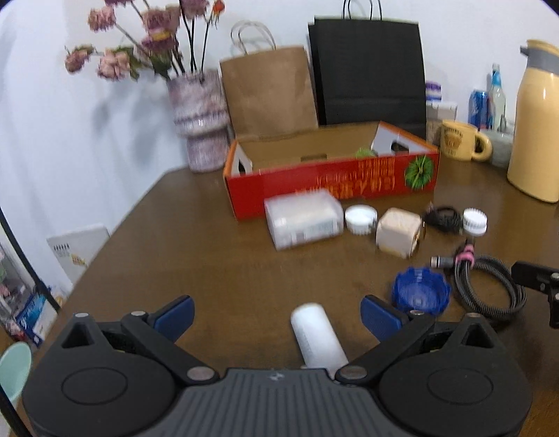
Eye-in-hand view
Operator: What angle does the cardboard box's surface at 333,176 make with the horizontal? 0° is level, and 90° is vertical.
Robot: 87 degrees.
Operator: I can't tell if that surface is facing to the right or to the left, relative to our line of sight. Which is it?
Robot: To the right.
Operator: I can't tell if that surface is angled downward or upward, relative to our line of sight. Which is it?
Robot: Downward.
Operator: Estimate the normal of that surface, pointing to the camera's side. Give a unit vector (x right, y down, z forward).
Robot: [0.11, 0.54, -0.84]
